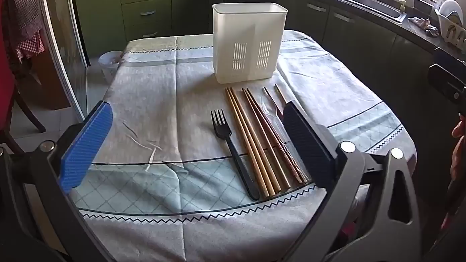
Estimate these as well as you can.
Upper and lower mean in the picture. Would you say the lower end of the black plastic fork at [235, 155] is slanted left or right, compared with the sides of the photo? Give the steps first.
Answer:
Ends: lower [257, 200]; upper [214, 110]
Result: right
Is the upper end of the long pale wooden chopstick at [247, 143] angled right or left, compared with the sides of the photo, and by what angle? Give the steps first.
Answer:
Ends: upper [226, 88]; lower [266, 197]
Result: left by 20 degrees
